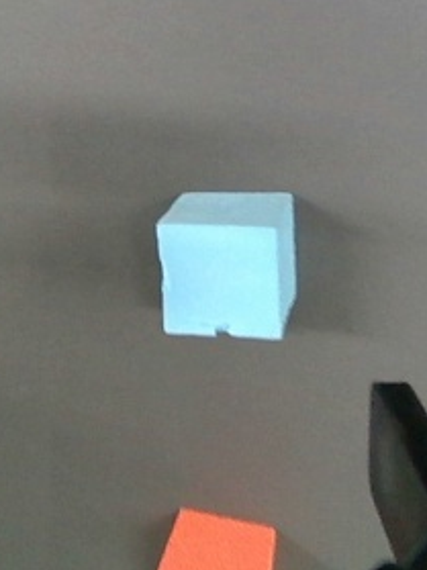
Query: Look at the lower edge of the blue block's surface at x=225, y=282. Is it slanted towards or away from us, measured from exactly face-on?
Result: away from us
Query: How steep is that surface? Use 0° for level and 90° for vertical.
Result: 2 deg
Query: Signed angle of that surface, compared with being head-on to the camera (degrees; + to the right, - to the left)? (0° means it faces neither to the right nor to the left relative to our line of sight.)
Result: -9
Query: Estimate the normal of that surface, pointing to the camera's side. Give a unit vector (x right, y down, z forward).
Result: [-0.16, 0.40, -0.90]
